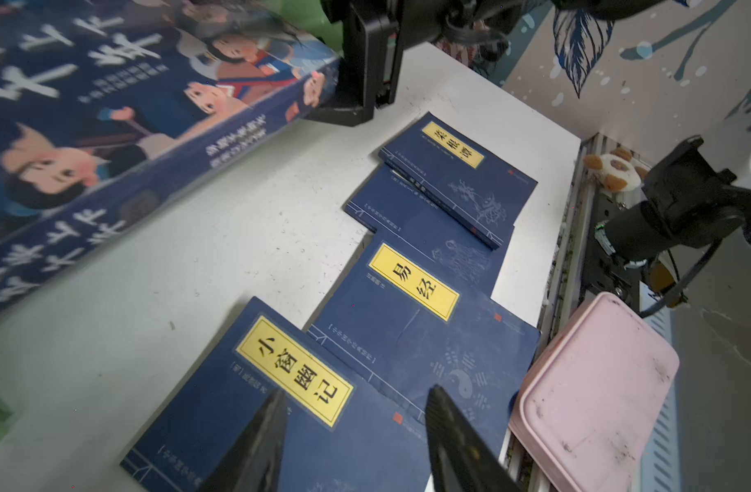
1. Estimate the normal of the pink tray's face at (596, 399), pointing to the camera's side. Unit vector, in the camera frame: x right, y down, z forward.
(0.23, -0.55, -0.80)
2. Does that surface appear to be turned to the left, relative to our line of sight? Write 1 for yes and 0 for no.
0
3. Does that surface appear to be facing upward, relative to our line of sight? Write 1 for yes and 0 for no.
1
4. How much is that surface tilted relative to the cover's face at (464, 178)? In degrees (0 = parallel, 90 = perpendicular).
4°
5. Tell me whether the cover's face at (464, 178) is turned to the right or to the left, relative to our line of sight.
right
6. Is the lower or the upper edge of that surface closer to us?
lower
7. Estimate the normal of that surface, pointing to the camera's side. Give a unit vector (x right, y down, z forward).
(0.24, -0.49, -0.84)
